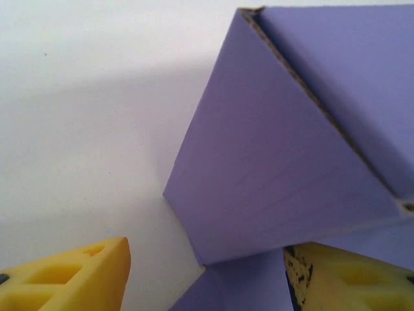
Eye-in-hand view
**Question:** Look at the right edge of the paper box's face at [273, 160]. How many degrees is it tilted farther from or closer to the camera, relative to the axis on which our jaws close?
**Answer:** Closer to the camera by 54°.

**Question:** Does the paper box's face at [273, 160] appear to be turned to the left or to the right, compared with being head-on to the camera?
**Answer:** To the left.

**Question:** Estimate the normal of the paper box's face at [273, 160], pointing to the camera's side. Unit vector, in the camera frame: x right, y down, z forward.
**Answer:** [-0.81, 0.36, -0.47]

